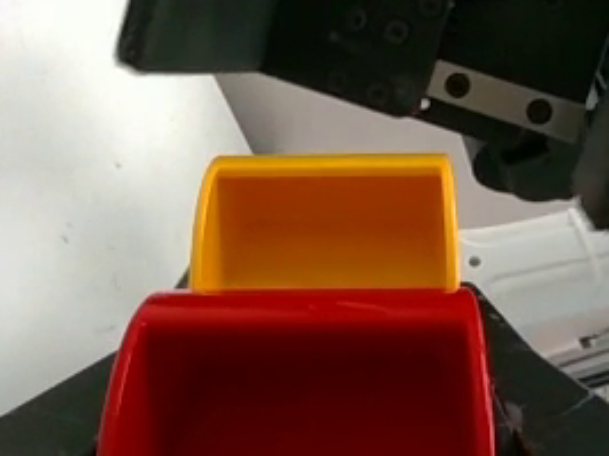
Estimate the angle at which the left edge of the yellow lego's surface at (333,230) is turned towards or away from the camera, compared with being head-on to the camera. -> away by 6°
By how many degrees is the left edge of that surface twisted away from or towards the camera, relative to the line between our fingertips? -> away by 2°
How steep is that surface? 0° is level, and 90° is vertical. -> 78°
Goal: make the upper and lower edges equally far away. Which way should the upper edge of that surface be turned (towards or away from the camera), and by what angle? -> turn it towards the camera by 3°
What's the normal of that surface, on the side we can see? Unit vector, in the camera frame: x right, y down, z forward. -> [-0.13, -0.05, -0.99]
